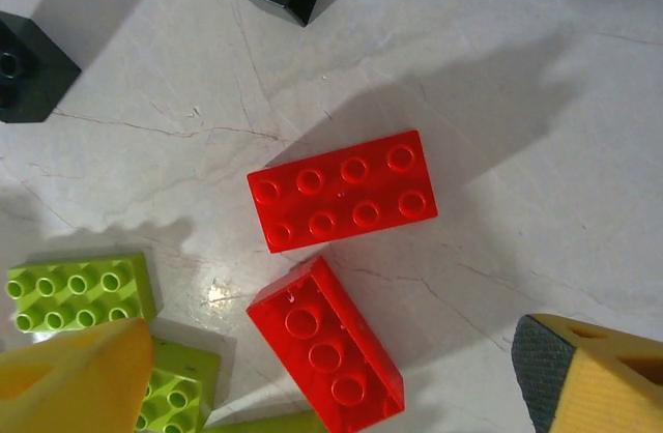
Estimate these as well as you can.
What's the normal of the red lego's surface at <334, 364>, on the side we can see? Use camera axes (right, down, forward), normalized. (-0.07, 0.19, -0.98)
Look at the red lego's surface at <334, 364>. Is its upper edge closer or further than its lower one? Closer
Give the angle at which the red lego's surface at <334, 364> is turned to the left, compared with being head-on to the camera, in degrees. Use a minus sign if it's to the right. 5
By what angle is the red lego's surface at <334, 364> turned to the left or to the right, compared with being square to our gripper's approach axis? Left by 5°
